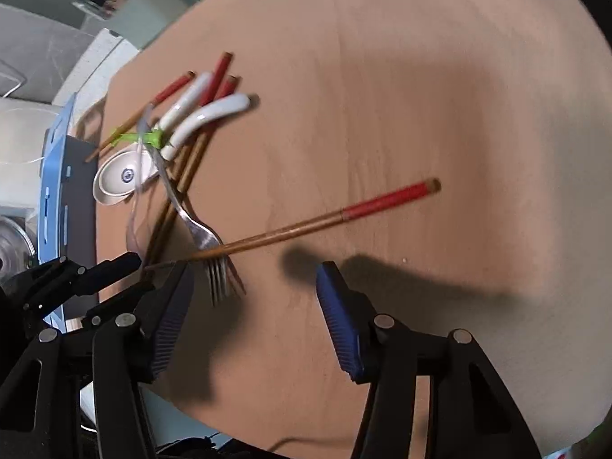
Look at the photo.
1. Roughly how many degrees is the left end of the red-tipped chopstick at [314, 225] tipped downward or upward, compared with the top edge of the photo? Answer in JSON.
{"direction": "down", "degrees": 17}
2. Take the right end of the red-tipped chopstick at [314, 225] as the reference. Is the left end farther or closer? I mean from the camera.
farther
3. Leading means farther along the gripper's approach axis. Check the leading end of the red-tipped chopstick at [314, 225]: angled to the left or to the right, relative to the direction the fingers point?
left
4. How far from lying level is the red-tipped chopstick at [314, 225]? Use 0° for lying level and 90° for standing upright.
0 degrees
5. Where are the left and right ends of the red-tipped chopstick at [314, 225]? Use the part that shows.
[184, 260] and [440, 182]
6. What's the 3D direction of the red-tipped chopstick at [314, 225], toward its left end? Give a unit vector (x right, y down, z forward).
(-0.87, 0.25, 0.42)
